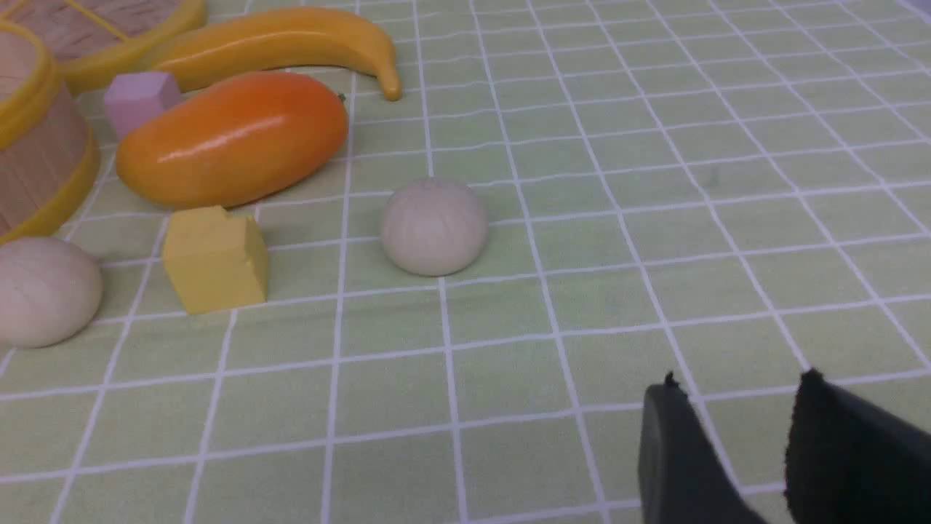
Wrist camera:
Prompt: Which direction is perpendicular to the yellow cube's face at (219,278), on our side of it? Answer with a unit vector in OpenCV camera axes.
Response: [0.18, 0.65, -0.74]

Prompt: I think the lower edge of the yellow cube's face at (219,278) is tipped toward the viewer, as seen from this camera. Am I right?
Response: no

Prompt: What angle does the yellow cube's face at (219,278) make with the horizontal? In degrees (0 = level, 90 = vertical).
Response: 89°

